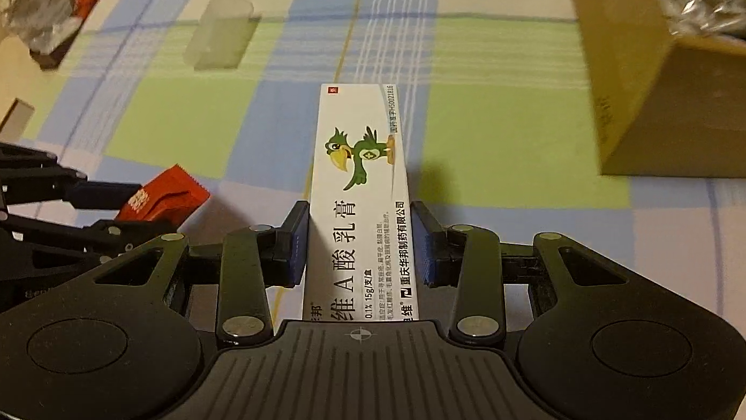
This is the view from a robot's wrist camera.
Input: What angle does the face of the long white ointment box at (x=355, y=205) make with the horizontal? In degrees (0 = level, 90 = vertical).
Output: 15 degrees.
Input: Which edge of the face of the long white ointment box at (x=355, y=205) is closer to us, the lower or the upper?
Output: Lower.
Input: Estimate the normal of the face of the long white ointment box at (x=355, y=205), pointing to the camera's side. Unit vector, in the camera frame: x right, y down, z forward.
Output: x=0.02, y=-0.51, z=-0.86
